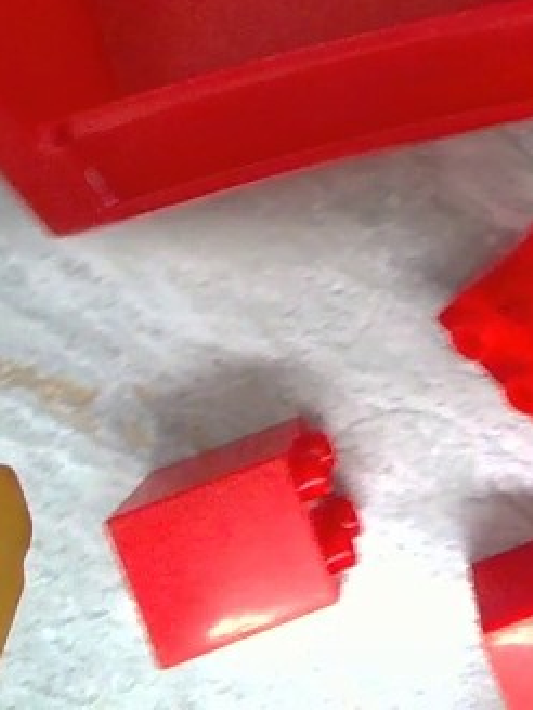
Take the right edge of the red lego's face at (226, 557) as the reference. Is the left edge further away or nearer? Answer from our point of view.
Further away
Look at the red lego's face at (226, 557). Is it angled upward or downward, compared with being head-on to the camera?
Down
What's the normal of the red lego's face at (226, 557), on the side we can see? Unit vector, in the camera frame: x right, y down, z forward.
x=-0.17, y=0.18, z=-0.97
